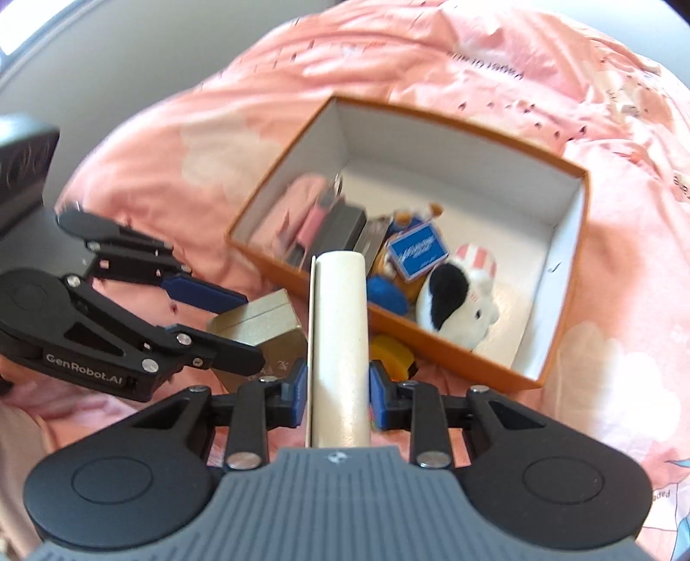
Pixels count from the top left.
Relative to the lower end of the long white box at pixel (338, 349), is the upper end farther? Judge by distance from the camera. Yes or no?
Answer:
yes
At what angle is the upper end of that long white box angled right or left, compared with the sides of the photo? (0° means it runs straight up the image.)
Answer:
right by 2°
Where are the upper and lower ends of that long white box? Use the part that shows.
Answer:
(340, 249) and (335, 448)
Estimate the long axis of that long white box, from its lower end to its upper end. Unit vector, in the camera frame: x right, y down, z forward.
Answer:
[0.02, -0.90, 0.43]
